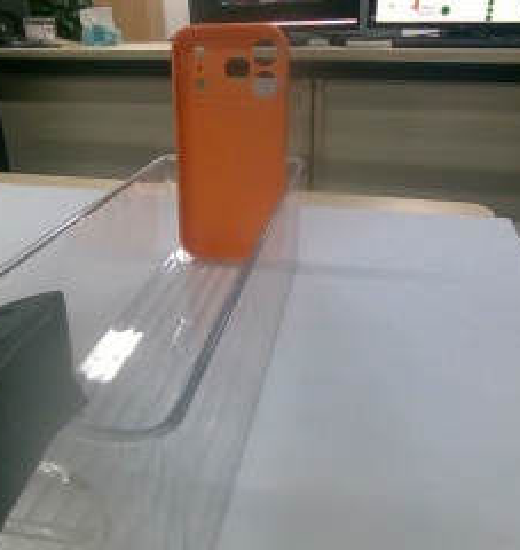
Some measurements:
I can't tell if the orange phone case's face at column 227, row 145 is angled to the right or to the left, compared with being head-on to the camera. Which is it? left
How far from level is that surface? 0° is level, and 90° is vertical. 82°
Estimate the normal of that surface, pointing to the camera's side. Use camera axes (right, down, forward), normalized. (-0.14, 0.32, -0.94)
